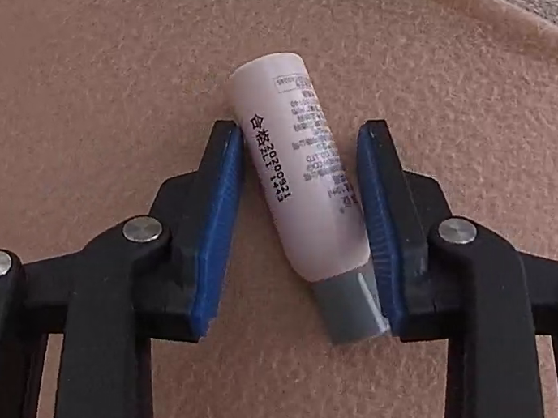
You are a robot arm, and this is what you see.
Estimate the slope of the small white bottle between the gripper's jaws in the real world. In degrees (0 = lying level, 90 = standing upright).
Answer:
7 degrees
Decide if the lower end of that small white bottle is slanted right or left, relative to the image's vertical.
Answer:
Right
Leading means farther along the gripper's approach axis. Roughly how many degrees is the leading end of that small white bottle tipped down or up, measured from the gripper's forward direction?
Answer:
Up by 53 degrees
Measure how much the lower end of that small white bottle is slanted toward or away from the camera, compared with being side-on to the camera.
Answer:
Away by 1 degree
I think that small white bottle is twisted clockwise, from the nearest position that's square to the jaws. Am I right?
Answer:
No
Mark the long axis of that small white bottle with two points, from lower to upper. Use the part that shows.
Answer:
[359, 341] and [265, 56]
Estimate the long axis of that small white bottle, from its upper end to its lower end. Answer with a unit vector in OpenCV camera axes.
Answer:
x=0.29, y=0.96, z=0.01
